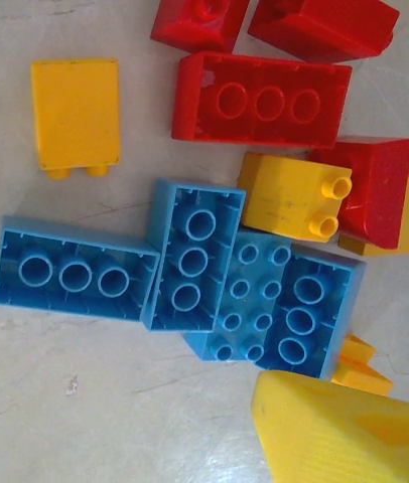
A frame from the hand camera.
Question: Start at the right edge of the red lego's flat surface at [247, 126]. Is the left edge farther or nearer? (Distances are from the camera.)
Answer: Nearer

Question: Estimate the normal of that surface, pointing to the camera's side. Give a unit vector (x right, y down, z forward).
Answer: x=0.45, y=0.31, z=-0.84

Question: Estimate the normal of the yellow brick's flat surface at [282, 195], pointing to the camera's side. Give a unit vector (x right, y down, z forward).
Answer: x=-0.32, y=0.12, z=-0.94

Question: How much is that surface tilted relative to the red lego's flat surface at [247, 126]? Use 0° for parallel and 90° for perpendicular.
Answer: 47°

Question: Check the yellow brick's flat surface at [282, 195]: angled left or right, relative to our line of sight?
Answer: Left

